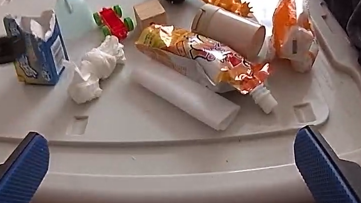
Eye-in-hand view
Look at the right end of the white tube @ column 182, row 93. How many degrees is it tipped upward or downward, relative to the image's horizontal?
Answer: down by 31°
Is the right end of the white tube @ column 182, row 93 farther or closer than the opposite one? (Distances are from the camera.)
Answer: closer
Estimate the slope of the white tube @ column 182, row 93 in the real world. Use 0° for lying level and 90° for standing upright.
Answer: 2°
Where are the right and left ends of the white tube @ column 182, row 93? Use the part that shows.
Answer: column 232, row 122 and column 133, row 63
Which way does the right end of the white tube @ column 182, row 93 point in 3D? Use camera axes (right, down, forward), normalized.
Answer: (0.74, 0.45, -0.50)
